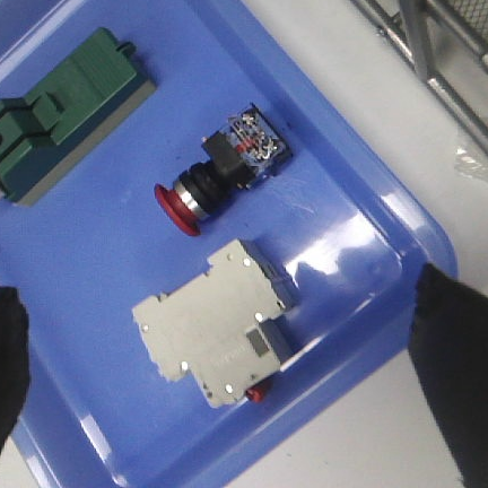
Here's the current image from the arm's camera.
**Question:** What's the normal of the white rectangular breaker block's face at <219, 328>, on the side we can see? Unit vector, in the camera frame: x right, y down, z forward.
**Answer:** [-0.23, -0.03, -0.97]

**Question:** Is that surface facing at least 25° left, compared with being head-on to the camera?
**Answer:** No

